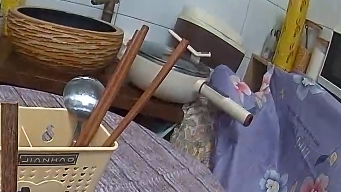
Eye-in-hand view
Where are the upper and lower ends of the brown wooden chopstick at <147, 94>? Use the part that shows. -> <186, 40> and <104, 147>
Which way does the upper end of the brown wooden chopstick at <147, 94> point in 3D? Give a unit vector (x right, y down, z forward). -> [0.63, -0.78, 0.03]
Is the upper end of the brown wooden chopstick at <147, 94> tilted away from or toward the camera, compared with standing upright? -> away from the camera
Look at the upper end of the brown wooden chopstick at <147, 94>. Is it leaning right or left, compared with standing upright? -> right
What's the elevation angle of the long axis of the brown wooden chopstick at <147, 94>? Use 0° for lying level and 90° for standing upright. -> 66°
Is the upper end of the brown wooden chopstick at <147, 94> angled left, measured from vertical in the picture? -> no
